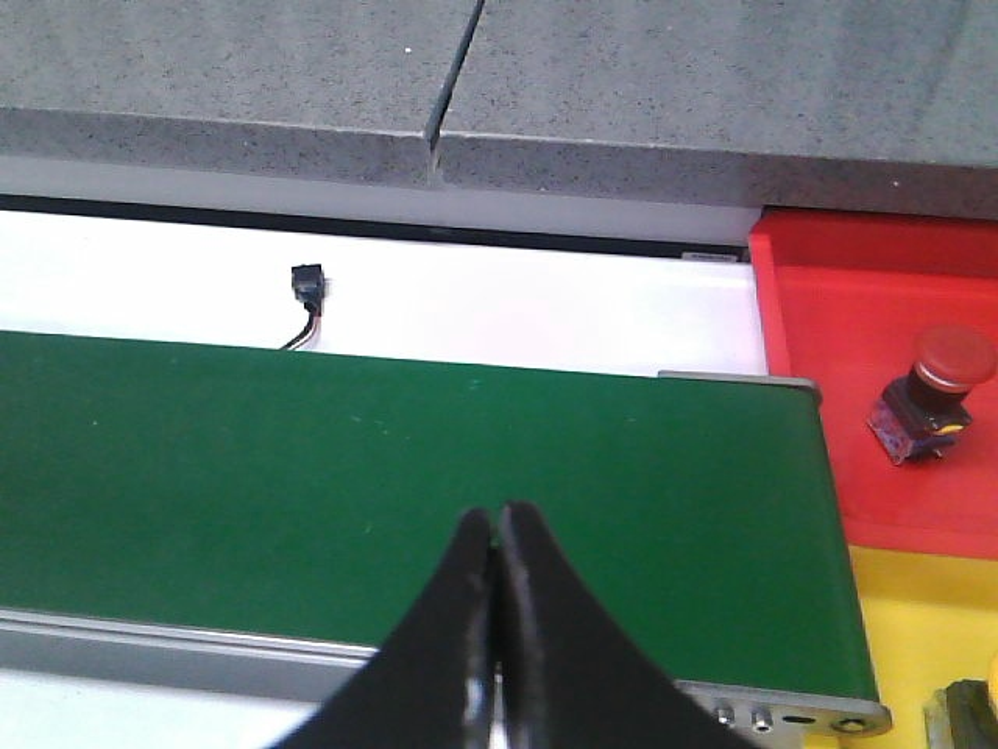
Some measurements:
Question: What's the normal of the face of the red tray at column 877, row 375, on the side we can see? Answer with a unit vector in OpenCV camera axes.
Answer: (-0.02, -0.65, -0.76)

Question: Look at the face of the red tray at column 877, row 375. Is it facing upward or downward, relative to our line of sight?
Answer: upward

